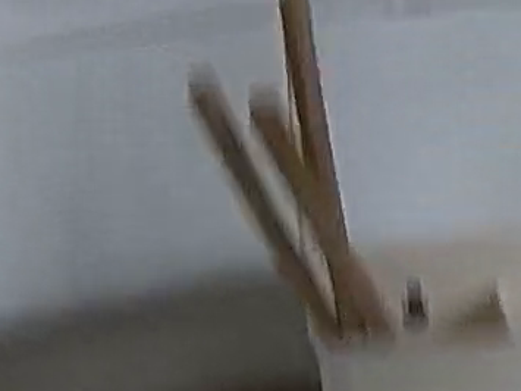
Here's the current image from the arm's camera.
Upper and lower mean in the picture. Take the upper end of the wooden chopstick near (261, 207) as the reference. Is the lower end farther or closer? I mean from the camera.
farther
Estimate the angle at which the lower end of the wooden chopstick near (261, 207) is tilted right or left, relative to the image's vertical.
29 degrees right
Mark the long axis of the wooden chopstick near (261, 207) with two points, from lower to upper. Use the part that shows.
(336, 337) and (193, 75)
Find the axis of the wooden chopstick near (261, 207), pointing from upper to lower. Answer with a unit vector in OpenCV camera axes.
[0.42, 0.73, 0.54]
